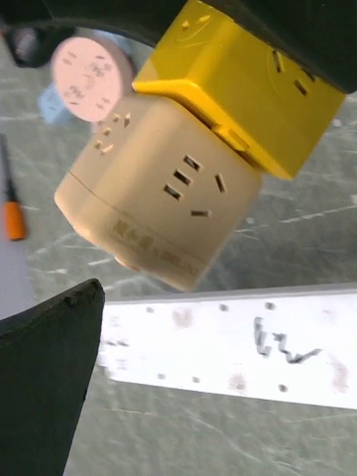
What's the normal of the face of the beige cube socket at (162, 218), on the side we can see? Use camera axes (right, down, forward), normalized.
(0.36, 0.27, -0.89)
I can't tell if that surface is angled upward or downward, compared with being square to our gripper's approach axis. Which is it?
upward
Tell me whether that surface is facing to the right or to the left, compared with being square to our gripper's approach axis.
to the right
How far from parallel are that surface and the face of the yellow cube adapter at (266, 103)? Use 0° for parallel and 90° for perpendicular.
5 degrees
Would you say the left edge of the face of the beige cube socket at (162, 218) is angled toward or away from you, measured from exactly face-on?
toward me
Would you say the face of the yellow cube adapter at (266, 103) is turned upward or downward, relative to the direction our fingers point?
upward
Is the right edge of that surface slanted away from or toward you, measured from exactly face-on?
away from me
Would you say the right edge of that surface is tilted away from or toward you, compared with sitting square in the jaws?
away from me
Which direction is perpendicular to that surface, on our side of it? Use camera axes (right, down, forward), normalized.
(0.43, 0.29, -0.85)
